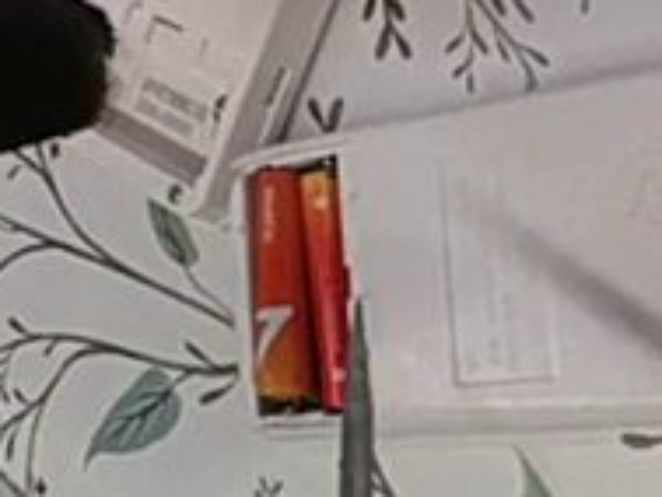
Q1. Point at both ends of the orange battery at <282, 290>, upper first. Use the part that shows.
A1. <274, 169> and <290, 411>

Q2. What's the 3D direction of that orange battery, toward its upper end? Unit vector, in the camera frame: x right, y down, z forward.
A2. x=-0.07, y=-0.98, z=0.20

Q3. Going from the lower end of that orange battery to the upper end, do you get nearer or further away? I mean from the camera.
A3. further away

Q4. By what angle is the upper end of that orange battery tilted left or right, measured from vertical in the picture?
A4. 4 degrees left

